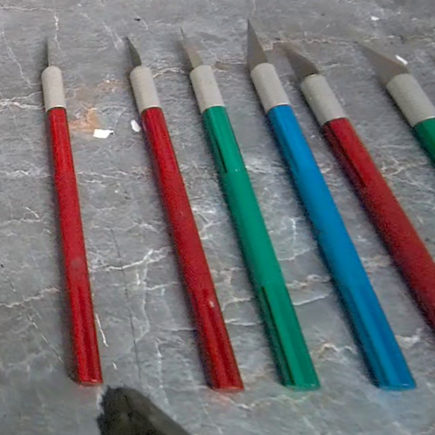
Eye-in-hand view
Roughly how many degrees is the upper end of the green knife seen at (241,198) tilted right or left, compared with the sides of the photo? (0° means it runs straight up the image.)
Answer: 18° left
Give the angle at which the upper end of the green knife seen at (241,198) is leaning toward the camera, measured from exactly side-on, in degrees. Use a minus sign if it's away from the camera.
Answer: -29
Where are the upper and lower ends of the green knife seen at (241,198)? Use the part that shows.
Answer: (188,34) and (301,388)
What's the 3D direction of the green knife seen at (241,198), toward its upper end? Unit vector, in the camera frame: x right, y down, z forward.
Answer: (-0.19, -0.88, 0.43)
